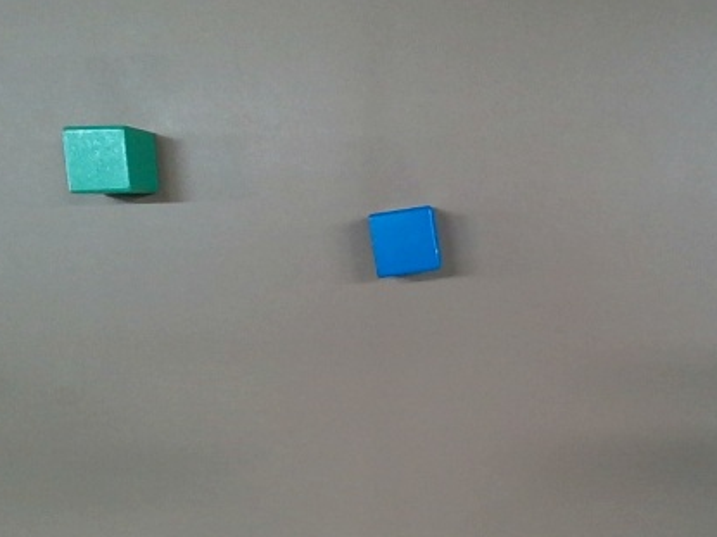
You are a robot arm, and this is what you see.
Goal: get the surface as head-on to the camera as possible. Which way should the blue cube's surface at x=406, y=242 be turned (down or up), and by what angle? turn it up by 3 degrees
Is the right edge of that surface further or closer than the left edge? closer
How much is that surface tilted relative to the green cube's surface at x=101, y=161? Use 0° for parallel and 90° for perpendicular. 4 degrees
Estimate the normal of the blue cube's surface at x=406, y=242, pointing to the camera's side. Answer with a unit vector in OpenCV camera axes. [-0.21, 0.09, -0.97]
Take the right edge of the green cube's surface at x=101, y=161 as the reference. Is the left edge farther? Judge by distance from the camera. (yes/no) yes
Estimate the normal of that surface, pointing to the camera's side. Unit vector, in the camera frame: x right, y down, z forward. [-0.14, 0.09, -0.99]
